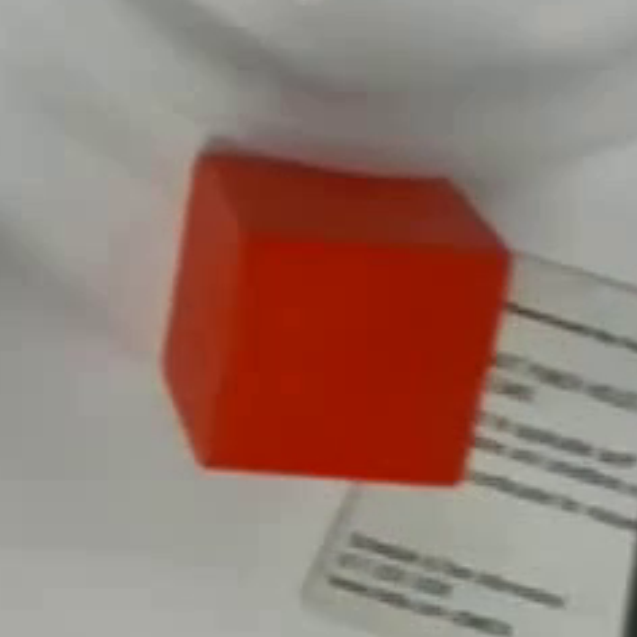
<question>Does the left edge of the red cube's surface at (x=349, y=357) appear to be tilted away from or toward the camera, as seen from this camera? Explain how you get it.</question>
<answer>Normal (right, down, forward): [0.20, 0.40, -0.89]
Result: Toward the camera</answer>
